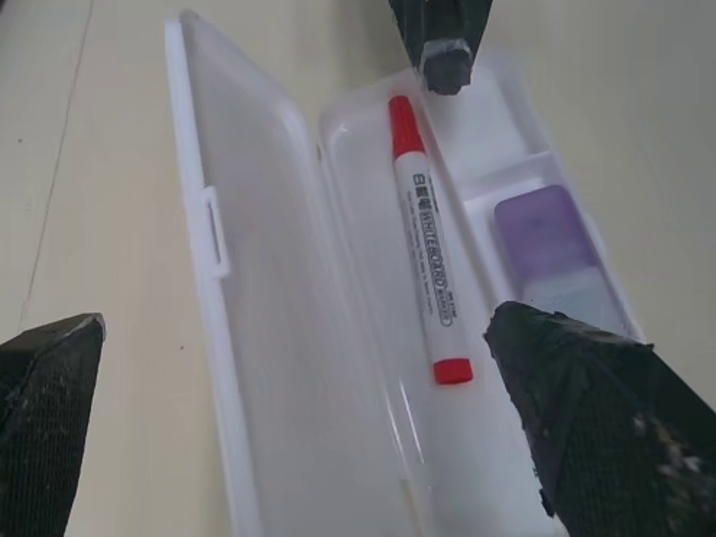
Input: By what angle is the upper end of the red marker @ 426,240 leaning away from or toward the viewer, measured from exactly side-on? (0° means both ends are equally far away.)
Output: Away by 24°.
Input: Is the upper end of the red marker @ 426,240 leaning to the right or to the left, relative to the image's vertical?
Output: Left.
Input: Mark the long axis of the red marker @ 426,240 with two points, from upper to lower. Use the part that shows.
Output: 395,97 and 456,383
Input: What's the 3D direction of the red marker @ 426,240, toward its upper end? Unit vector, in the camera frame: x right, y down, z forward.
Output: (-0.15, -0.92, 0.36)
